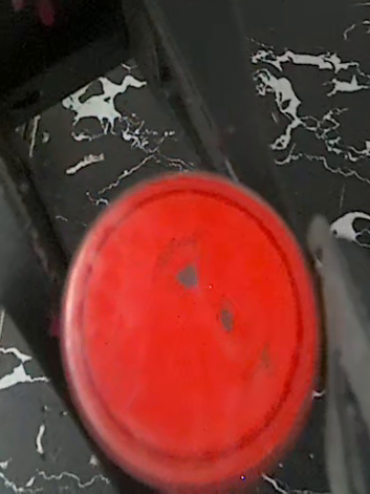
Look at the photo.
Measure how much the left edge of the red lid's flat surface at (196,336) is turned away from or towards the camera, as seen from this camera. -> Away from the camera by 4 degrees.
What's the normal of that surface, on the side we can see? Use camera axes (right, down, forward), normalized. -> [-0.07, -0.15, -0.99]
